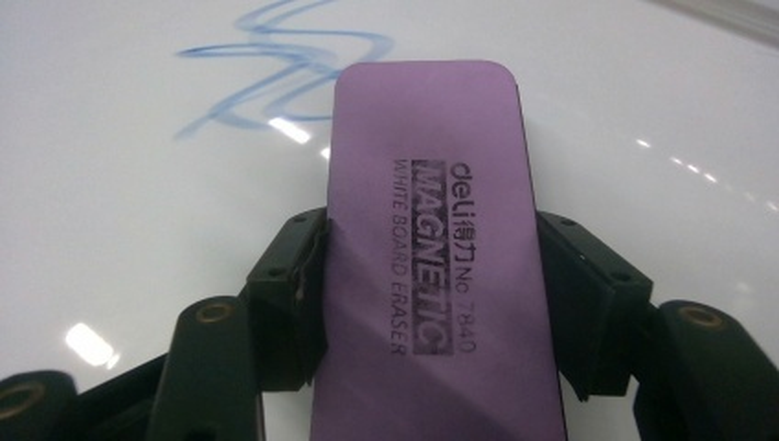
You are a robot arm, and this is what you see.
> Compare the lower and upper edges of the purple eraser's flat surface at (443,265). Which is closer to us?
lower
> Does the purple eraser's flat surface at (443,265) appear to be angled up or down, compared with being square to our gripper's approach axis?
up
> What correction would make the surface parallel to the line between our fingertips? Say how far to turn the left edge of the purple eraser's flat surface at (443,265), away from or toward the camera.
turn it toward the camera by 4°
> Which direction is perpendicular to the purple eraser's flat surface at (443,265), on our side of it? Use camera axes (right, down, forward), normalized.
(-0.05, -0.36, -0.93)
